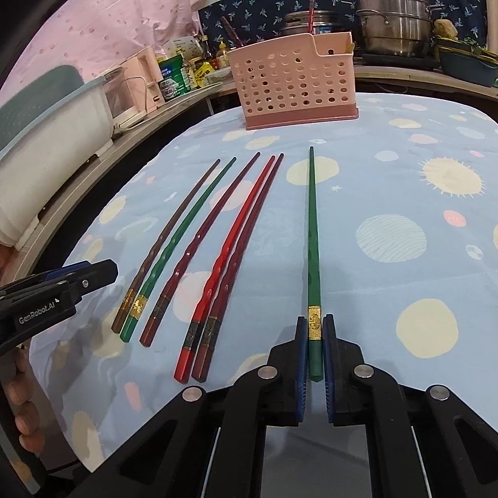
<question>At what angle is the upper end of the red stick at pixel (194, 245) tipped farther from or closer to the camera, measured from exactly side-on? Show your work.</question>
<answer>Ends: upper (259, 152); lower (143, 345)
Axis, lower to upper (right, down, forward): x=0.36, y=-0.76, z=0.55
Result: 35° farther</answer>
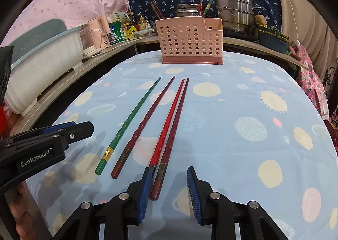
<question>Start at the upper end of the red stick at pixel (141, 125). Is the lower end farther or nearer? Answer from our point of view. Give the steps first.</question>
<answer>Ends: lower (112, 178); upper (174, 75)
Axis, upper to lower (right, down, forward): x=-0.31, y=0.67, z=-0.67
Result: nearer</answer>
